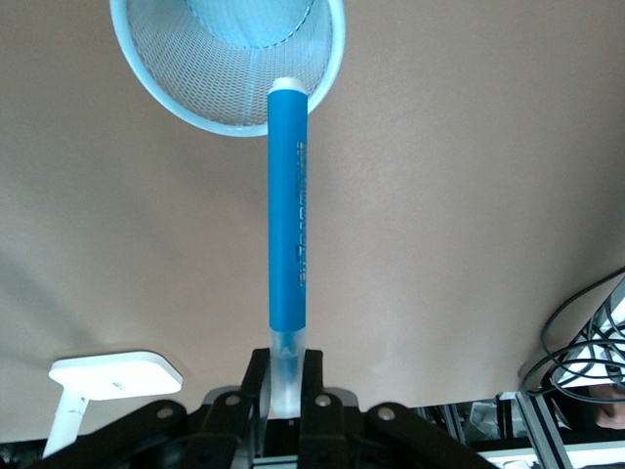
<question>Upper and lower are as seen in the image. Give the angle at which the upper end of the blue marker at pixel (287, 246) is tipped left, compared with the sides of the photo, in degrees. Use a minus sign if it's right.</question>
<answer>1</answer>
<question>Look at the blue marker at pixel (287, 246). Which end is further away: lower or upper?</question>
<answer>lower</answer>
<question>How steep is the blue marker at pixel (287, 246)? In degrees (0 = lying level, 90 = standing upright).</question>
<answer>37°</answer>
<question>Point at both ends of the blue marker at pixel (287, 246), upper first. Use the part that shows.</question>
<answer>(286, 78) and (289, 417)</answer>
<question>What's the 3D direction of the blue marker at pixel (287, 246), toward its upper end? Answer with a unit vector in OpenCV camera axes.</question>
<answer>x=0.00, y=-0.99, z=-0.16</answer>
